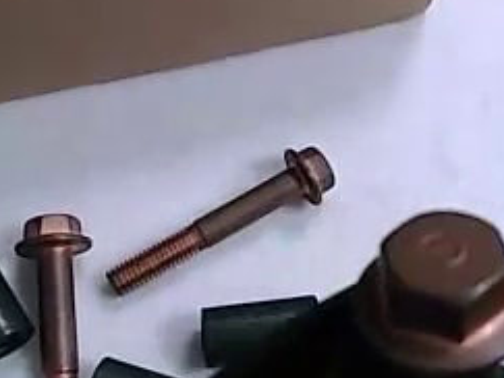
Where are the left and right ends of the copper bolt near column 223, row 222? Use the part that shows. column 111, row 285 and column 329, row 163
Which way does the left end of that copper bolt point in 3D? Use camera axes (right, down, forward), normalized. (-0.85, 0.47, -0.23)
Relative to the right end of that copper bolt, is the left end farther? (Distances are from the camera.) no
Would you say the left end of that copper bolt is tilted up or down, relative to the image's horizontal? down
